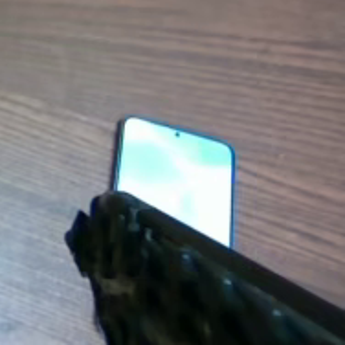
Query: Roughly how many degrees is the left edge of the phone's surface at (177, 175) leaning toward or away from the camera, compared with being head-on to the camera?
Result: toward the camera by 27 deg
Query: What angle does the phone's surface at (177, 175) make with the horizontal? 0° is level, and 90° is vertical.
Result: 3 deg
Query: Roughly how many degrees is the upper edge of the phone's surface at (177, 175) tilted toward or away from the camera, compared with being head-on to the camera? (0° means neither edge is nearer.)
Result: away from the camera by 15 deg
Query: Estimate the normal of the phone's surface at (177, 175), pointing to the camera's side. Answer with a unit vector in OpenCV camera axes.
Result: [0.43, -0.23, -0.87]
